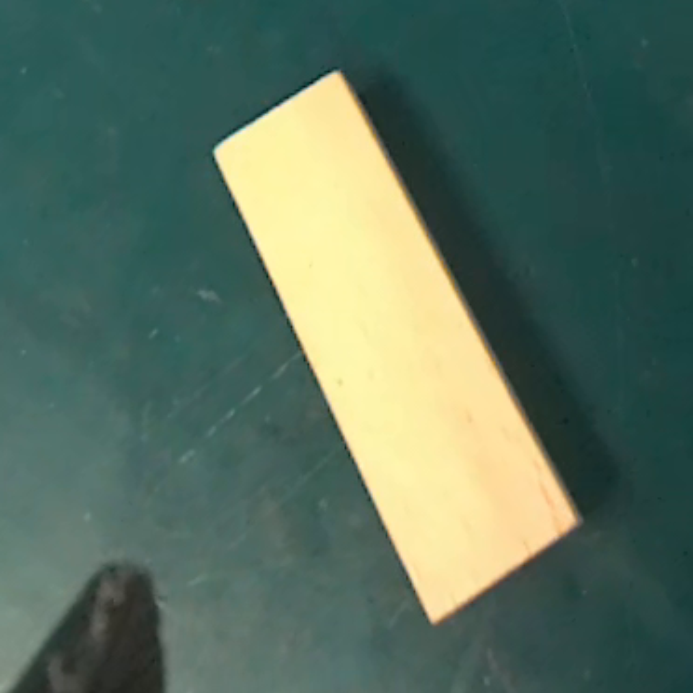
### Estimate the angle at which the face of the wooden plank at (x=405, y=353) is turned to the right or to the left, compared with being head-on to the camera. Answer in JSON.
{"direction": "left", "degrees": 10}

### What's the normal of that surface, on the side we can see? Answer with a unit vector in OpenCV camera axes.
x=-0.21, y=-0.13, z=-0.97

